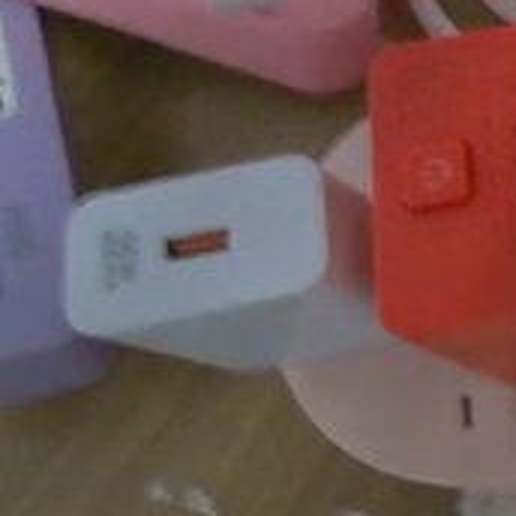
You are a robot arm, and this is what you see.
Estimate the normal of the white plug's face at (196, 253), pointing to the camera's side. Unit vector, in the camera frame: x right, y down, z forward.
x=-0.49, y=-0.24, z=-0.84
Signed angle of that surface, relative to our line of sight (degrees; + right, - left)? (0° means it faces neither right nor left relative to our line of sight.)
-33
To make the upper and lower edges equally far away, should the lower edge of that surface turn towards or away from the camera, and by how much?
Turn it away from the camera by 17 degrees.
